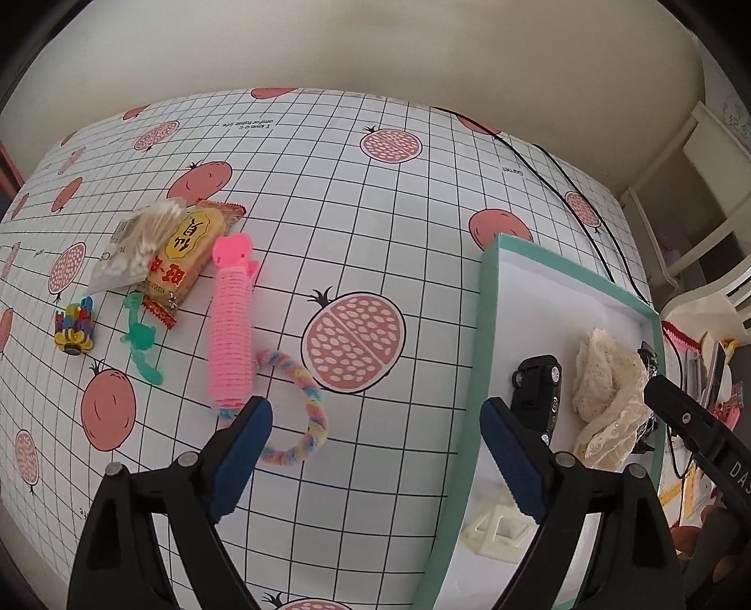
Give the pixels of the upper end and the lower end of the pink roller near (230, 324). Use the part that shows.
(237, 233) and (232, 417)
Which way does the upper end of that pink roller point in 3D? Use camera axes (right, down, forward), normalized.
(-0.21, -0.85, 0.49)
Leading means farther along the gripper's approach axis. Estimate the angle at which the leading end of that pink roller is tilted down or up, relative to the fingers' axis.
up by 48°
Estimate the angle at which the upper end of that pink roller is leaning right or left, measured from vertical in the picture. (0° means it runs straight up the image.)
right by 1°
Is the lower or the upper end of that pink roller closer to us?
lower
